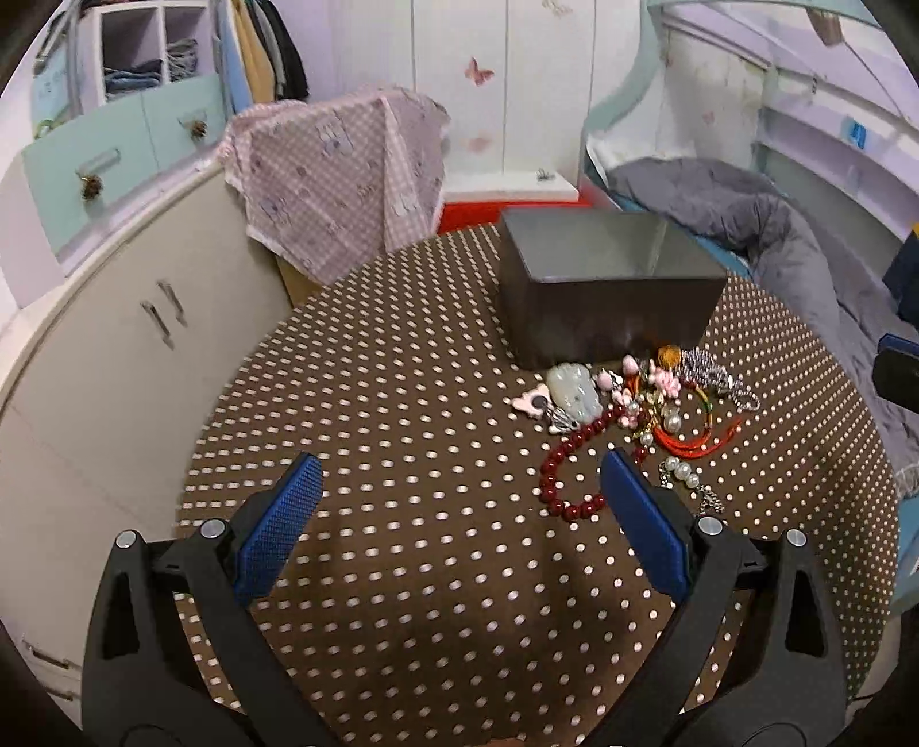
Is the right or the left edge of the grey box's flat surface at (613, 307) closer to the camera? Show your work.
Normal (right, down, forward): (0.08, 0.74, -0.67)
Result: Left.
